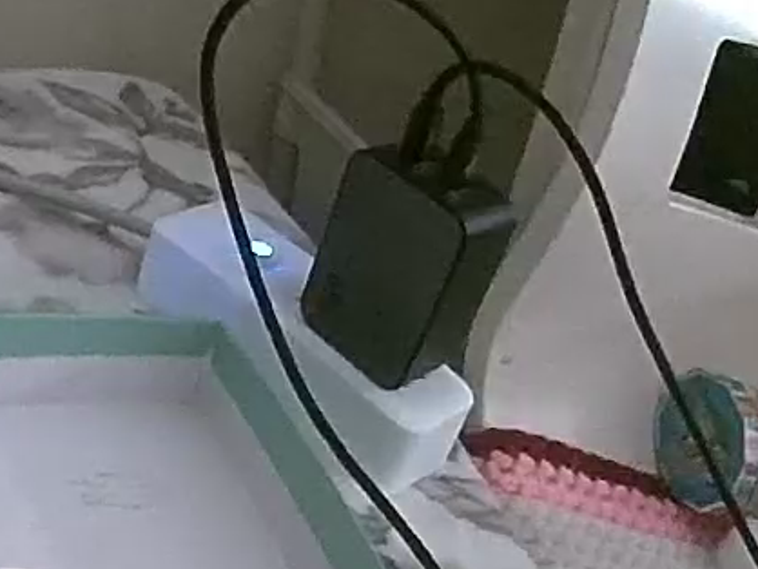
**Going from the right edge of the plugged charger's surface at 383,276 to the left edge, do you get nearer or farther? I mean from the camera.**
farther

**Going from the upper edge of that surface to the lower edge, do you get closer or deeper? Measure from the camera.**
deeper

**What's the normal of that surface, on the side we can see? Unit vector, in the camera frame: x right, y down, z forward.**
(-0.51, 0.24, -0.83)

